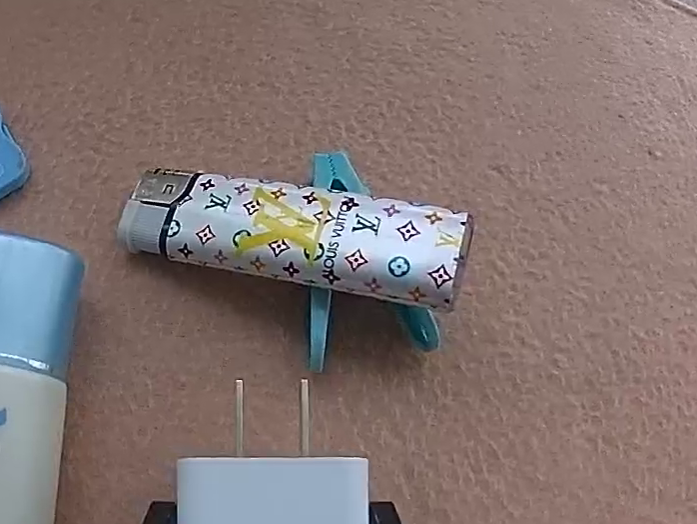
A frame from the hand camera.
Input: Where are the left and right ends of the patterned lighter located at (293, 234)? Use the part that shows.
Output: (121, 205) and (465, 270)
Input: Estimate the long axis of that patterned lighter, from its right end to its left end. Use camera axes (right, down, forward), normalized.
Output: x=-0.94, y=-0.20, z=0.27
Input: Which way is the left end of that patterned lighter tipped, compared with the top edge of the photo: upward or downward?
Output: upward
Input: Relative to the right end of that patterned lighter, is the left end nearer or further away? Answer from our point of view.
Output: further away
